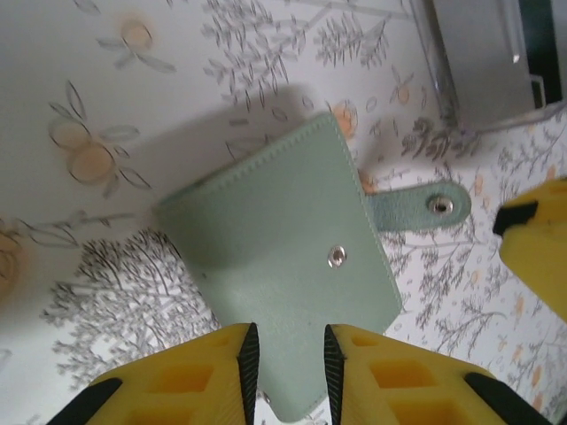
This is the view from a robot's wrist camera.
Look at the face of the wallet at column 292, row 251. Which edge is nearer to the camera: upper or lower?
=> upper
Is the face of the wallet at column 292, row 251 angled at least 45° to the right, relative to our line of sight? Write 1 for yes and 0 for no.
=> 0
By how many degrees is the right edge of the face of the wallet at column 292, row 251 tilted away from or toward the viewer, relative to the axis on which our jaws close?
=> away by 35°
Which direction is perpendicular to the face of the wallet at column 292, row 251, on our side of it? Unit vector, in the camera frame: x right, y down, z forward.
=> x=0.56, y=0.12, z=-0.82
